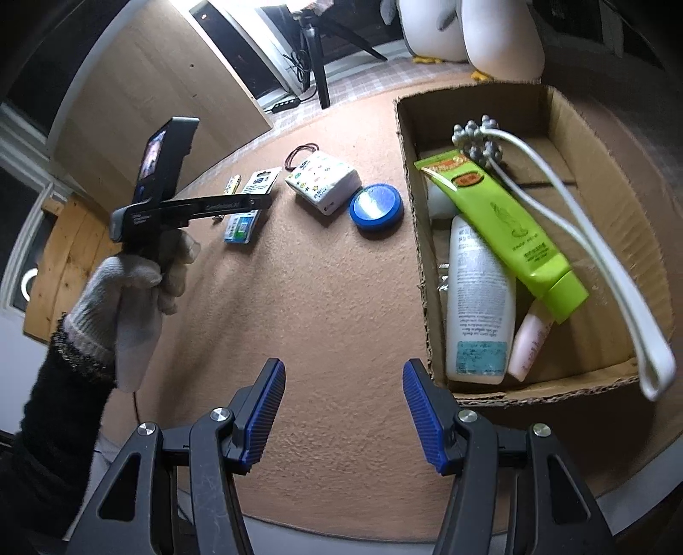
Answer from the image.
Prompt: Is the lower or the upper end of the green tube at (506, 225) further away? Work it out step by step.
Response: Ends: upper (425, 149); lower (572, 313)
Axis, lower to upper (right, down, forward): x=-0.34, y=-0.75, z=0.57
Result: the upper end

